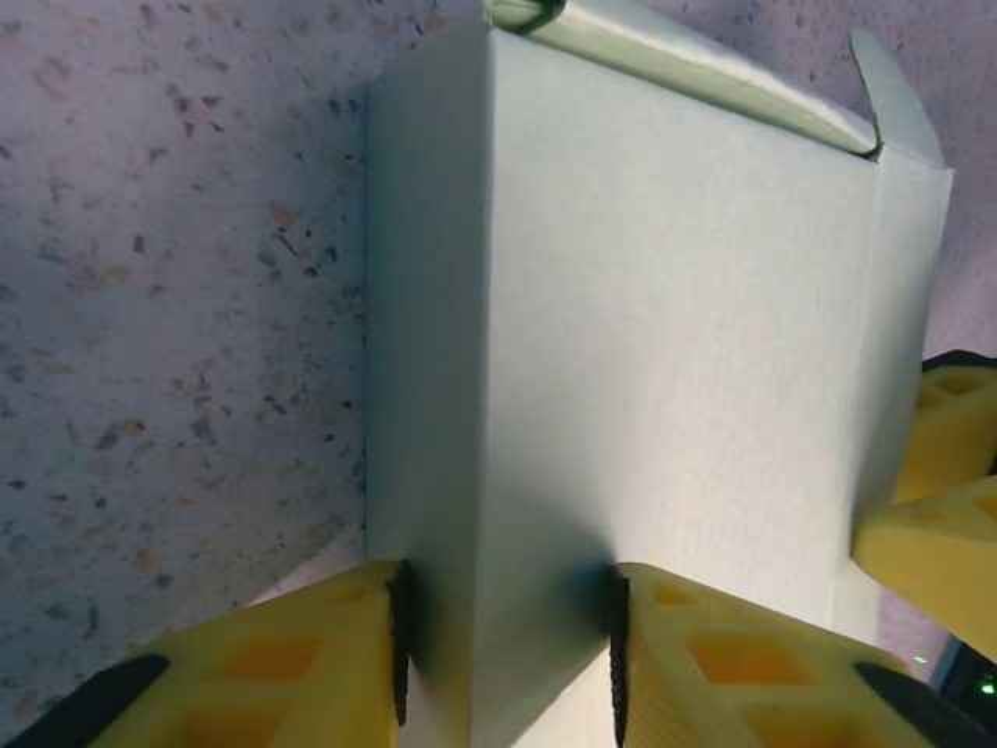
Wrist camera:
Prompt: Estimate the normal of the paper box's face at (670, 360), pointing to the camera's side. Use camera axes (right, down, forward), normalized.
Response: x=0.59, y=0.14, z=-0.79

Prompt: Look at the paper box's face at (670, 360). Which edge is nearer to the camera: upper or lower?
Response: the upper edge

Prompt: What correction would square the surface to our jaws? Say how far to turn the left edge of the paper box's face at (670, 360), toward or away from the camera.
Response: turn it away from the camera by 37 degrees

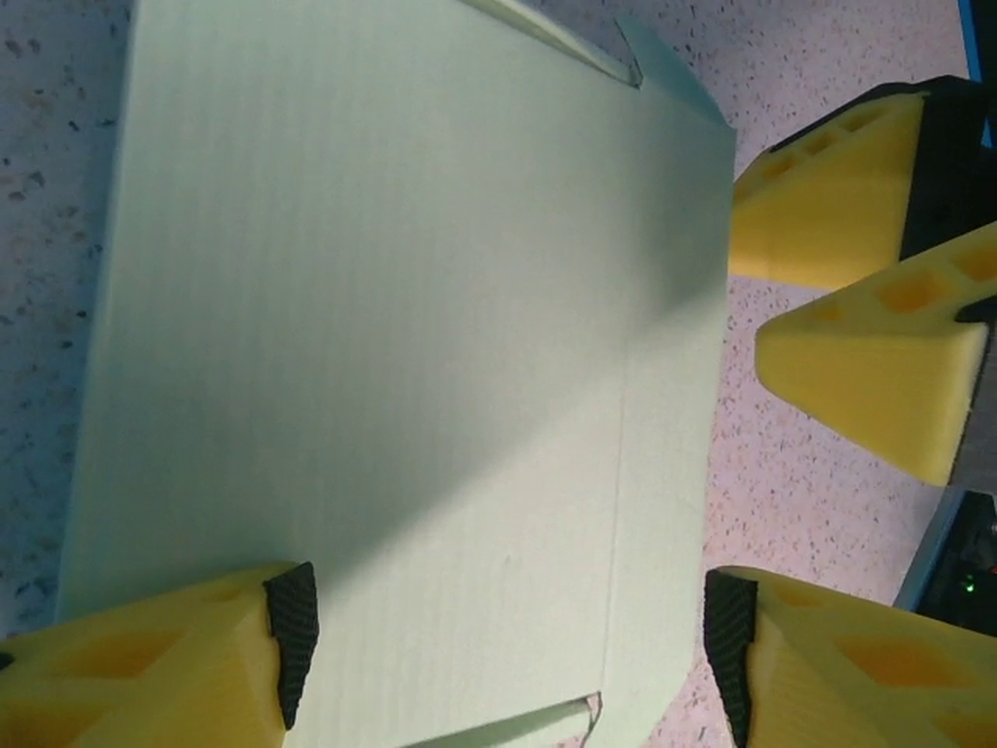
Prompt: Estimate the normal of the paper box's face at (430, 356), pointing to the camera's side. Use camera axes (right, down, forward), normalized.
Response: x=0.57, y=0.00, z=-0.82

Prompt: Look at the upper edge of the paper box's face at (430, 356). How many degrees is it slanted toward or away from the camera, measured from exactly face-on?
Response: away from the camera by 2 degrees

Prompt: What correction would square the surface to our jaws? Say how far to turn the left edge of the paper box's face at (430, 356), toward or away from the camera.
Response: turn it away from the camera by 36 degrees

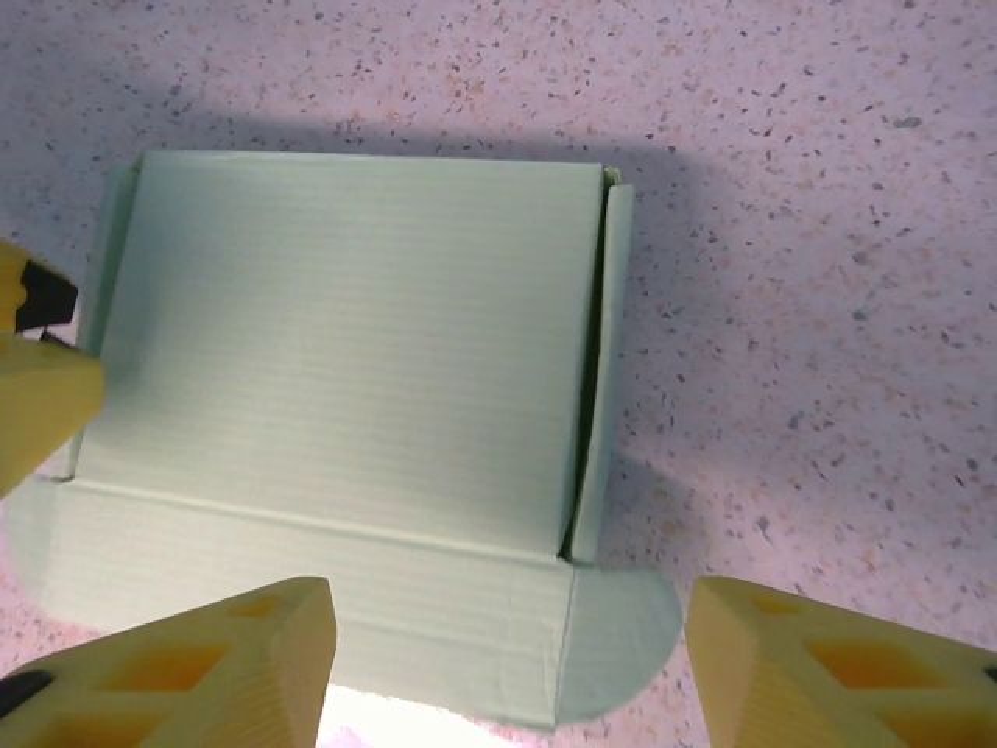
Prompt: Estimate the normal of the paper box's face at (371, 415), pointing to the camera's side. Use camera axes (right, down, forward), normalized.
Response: x=-0.18, y=-0.15, z=-0.97

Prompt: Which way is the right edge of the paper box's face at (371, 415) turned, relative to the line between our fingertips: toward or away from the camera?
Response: toward the camera

